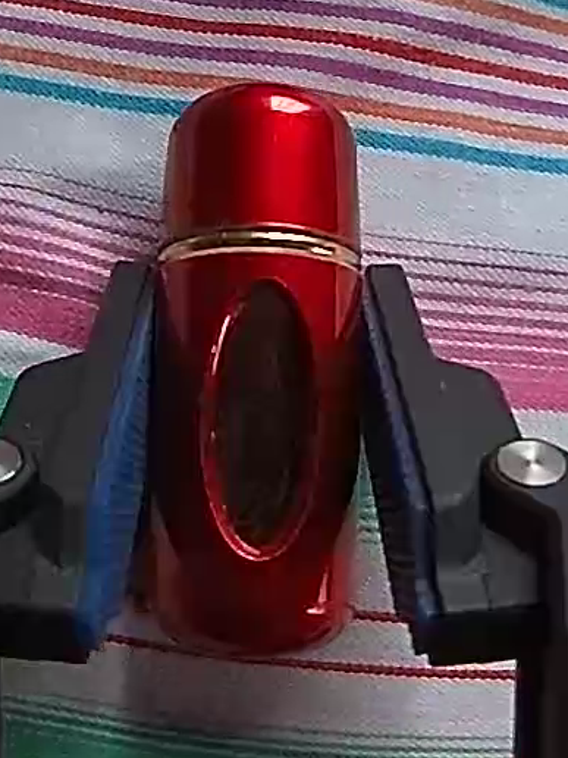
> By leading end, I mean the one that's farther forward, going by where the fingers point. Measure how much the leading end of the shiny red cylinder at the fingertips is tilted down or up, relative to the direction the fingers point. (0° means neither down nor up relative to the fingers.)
up by 51°
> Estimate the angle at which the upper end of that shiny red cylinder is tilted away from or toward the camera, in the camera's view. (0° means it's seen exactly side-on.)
away by 5°
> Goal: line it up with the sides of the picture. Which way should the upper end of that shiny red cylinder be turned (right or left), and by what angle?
turn it left by 1°
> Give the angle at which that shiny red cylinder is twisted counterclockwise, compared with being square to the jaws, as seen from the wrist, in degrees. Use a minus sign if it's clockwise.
-1
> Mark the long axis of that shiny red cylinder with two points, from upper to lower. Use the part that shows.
<262, 84> and <251, 652>
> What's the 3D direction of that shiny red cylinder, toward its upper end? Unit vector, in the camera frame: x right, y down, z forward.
(0.01, -1.00, 0.06)
